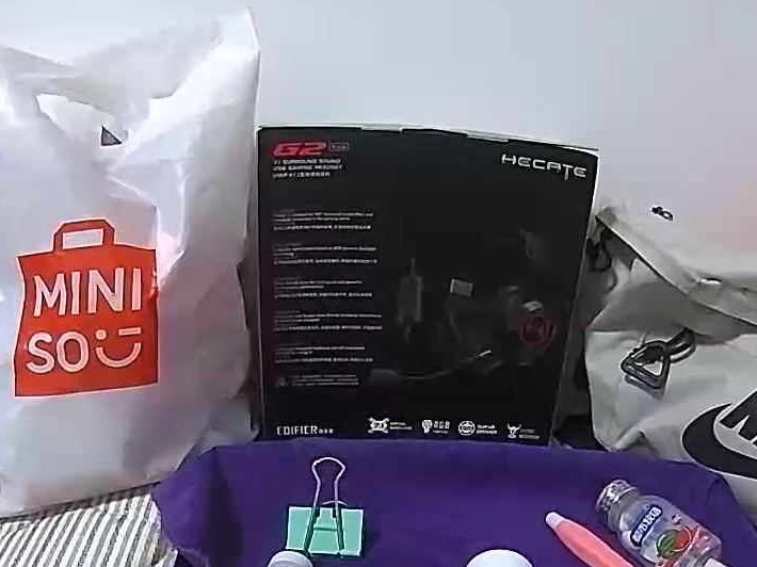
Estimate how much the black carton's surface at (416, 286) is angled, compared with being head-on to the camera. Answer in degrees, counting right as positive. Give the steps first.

Normal (right, down, forward): (0.07, 0.21, -0.98)
Result: 7

